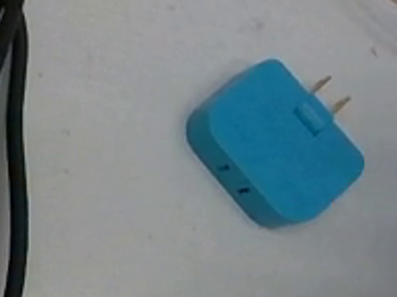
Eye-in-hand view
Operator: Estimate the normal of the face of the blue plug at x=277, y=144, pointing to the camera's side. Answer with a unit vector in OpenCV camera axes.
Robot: (0.57, -0.25, -0.78)
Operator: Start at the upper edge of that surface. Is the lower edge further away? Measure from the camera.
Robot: no
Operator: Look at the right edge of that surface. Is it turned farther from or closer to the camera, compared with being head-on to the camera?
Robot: farther from the camera
